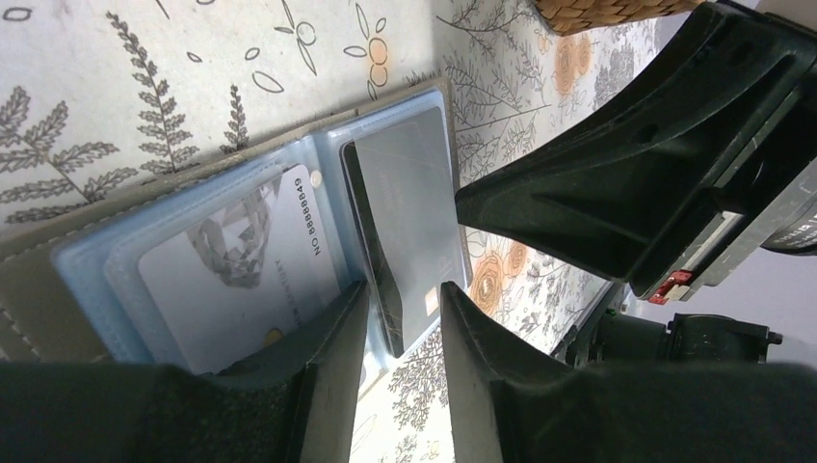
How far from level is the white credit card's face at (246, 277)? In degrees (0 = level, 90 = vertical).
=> 4°
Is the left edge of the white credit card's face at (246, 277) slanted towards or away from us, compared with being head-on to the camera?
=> towards
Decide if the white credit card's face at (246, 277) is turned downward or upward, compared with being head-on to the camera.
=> down
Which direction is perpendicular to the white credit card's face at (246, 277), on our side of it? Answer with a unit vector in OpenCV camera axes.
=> [0.80, 0.07, -0.60]
